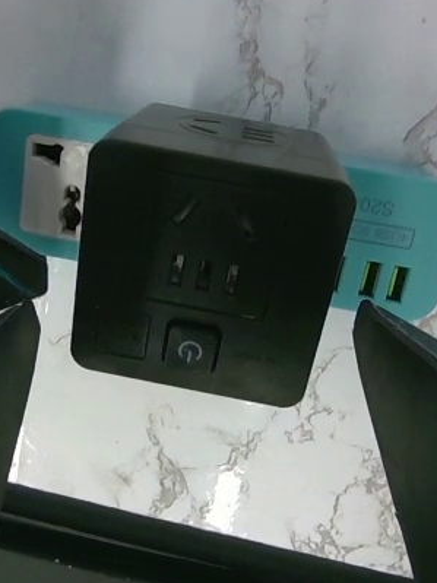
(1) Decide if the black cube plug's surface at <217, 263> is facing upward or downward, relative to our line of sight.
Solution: downward
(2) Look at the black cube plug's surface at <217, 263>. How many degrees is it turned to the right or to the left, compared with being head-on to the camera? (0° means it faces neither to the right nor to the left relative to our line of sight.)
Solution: 4 deg to the left
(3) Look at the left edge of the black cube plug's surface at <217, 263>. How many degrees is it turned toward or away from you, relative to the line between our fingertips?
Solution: 5 deg away from me
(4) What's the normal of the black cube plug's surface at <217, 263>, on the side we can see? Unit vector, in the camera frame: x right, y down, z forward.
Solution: [-0.06, 0.41, -0.91]
